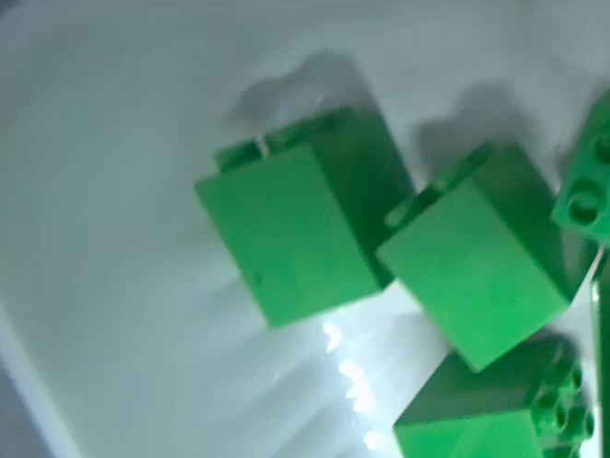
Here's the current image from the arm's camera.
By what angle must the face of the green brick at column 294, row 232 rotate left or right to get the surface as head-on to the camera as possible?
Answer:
Turn it right by 35 degrees.
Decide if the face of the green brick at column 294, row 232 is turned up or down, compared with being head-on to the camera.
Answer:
Down.
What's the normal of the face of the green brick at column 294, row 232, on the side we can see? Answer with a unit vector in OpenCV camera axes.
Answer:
(-0.53, 0.34, -0.78)
